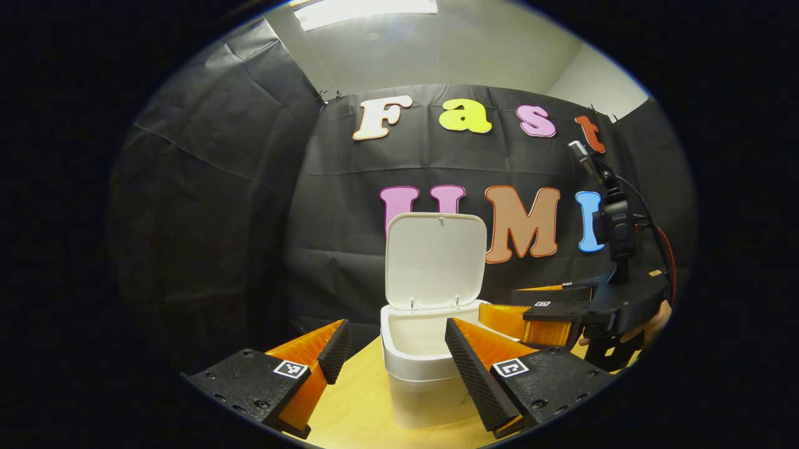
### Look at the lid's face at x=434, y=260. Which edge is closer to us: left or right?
left

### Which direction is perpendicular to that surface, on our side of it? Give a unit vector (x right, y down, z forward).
(0.17, 0.02, -0.99)

